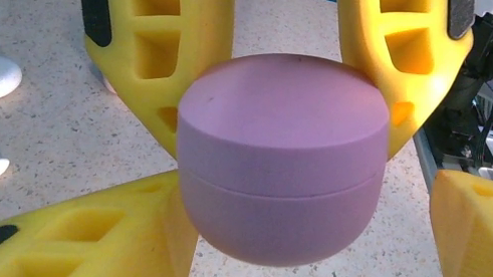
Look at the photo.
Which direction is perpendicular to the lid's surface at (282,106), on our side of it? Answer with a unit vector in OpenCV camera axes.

[-0.02, -0.82, -0.57]

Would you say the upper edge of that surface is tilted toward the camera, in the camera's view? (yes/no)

No.

